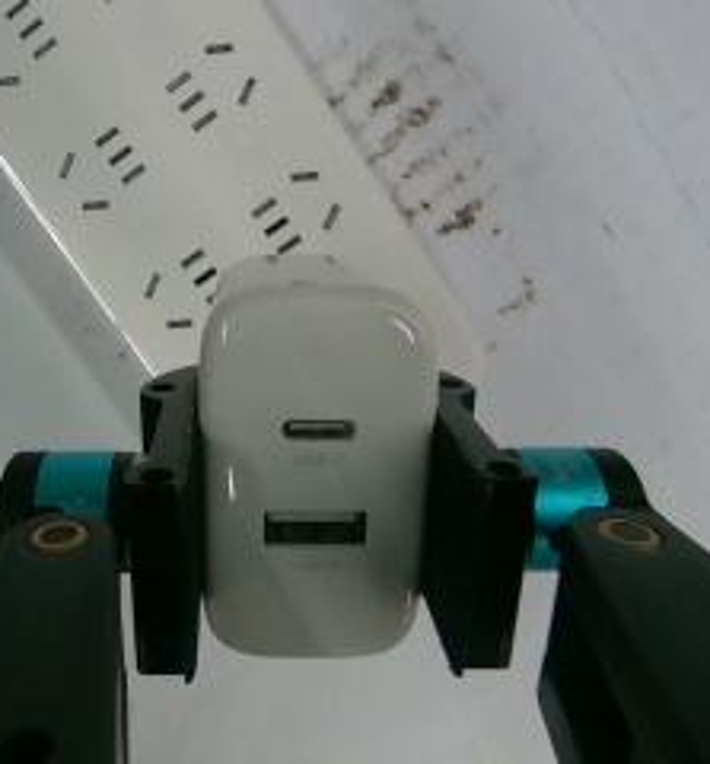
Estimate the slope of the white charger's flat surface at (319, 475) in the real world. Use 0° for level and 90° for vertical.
4 deg.
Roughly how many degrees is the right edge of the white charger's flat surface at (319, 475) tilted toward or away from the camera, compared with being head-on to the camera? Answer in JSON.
{"direction": "away", "degrees": 7}
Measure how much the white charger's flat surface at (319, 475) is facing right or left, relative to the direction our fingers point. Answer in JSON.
{"direction": "left", "degrees": 1}
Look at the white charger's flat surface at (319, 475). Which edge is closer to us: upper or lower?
Upper.
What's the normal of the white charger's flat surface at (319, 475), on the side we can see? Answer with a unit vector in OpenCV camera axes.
x=0.16, y=0.24, z=-0.96
